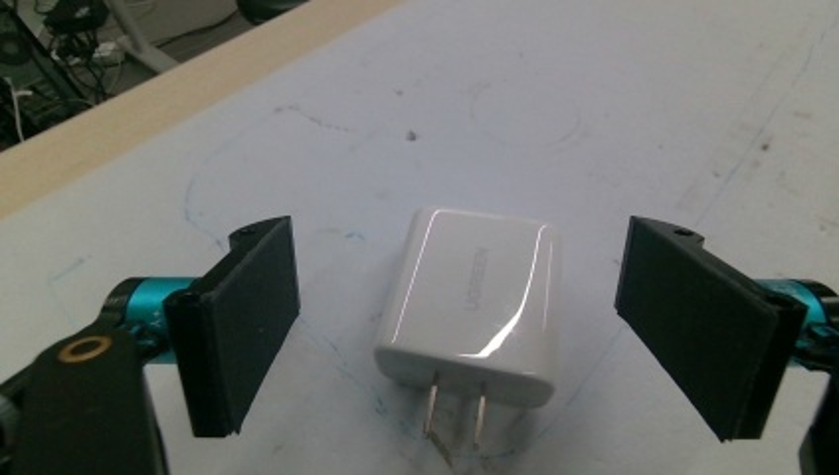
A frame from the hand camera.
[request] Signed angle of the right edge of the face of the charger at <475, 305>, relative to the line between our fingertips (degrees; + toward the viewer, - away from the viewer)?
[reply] 2
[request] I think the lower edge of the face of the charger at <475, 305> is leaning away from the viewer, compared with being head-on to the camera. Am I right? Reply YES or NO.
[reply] NO
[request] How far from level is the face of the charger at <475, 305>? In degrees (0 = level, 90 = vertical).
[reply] 2 deg
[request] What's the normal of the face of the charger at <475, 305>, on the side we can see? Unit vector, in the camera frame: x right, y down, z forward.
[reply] [-0.04, -0.56, -0.82]
